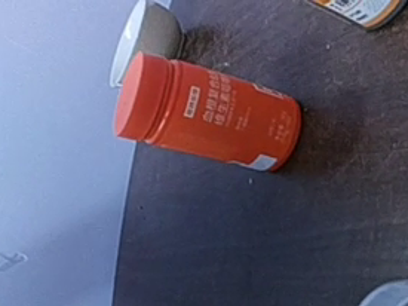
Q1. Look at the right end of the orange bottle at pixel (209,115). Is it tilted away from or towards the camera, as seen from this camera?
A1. away

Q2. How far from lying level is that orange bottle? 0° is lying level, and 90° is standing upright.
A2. 88°

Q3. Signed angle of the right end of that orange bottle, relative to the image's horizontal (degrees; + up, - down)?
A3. -17

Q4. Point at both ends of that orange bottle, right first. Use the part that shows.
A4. (295,144) and (121,89)

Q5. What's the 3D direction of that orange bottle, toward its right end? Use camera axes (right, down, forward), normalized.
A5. (0.90, 0.27, 0.34)

